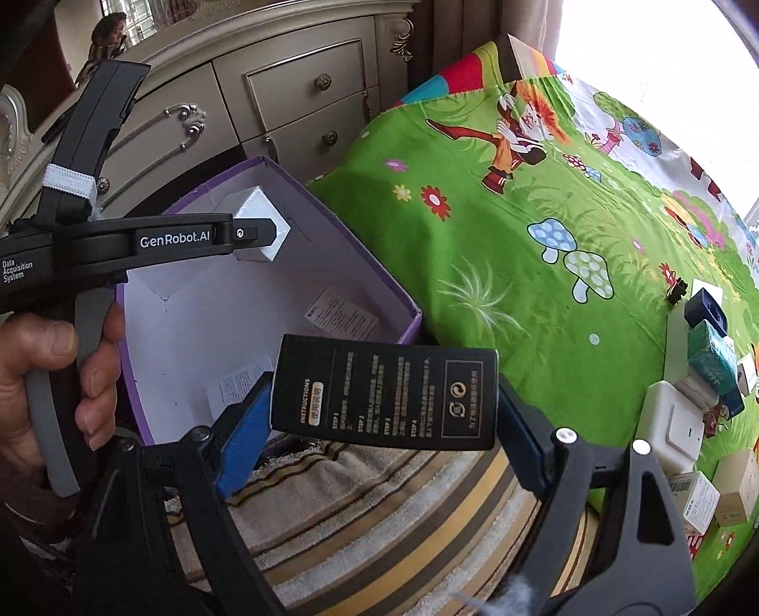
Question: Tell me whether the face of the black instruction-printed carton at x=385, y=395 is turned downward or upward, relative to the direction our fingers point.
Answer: Up

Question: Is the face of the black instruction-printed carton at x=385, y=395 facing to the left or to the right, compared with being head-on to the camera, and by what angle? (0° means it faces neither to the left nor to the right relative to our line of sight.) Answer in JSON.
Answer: {"direction": "left", "degrees": 4}

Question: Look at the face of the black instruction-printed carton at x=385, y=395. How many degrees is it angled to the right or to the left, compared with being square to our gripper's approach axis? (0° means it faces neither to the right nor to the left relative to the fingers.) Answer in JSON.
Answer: {"direction": "left", "degrees": 5}

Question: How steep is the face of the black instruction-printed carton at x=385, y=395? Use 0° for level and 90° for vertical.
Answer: 7 deg

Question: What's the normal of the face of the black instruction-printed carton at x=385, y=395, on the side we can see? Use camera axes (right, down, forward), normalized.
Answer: [-0.08, -0.36, -0.93]

